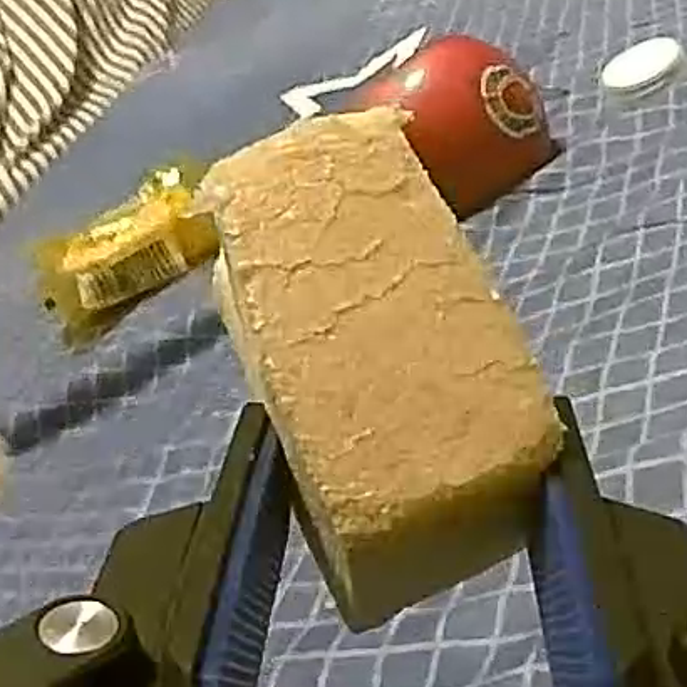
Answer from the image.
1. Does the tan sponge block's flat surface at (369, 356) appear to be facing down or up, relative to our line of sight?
up
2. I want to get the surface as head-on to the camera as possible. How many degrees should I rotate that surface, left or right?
turn it 1° left
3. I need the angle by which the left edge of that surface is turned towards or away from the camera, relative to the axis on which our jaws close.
2° towards the camera
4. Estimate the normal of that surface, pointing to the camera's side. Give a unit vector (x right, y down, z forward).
[-0.01, -0.41, -0.91]
